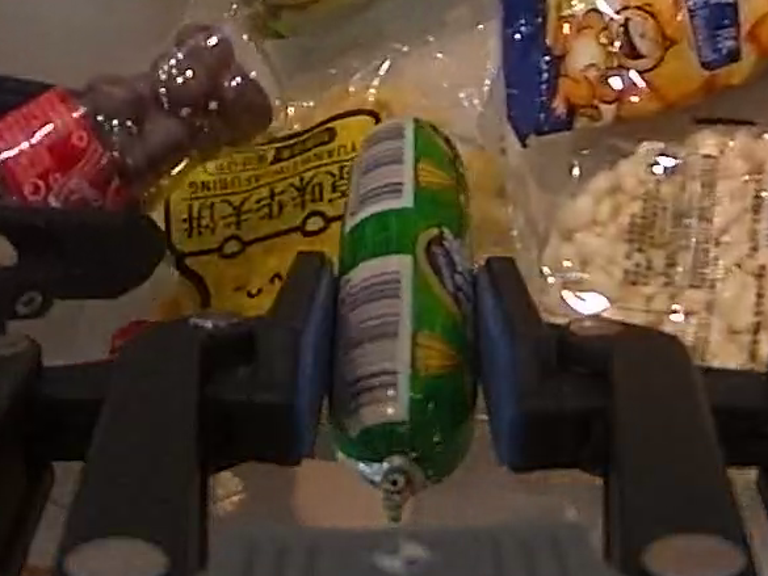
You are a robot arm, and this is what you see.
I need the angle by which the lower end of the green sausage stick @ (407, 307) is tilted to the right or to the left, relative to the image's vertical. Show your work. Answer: Ends: lower (405, 495); upper (410, 118)
Result: to the left by 1 degree
